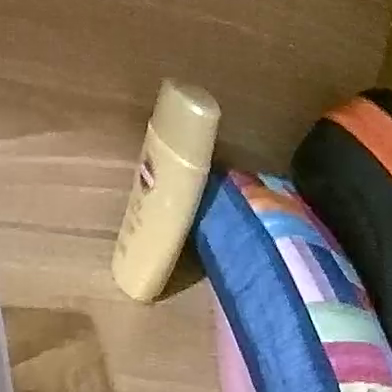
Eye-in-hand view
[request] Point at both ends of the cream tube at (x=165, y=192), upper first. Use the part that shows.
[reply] (x=191, y=85) and (x=131, y=296)
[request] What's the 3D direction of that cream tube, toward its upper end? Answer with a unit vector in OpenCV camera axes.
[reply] [0.33, -0.85, -0.42]
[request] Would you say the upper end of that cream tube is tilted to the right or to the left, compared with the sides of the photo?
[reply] to the right
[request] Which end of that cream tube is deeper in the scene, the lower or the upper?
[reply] the lower end
